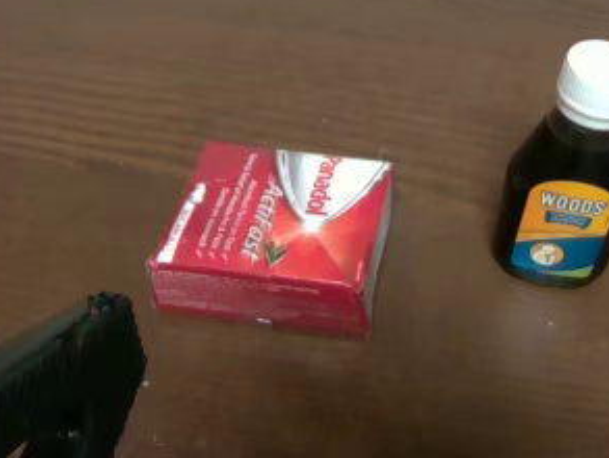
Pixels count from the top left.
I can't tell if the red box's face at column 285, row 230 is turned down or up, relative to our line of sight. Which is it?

Up

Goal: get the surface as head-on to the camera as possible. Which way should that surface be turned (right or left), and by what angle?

Turn it right by 7°

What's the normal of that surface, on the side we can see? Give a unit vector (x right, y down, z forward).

[-0.07, -0.61, -0.79]

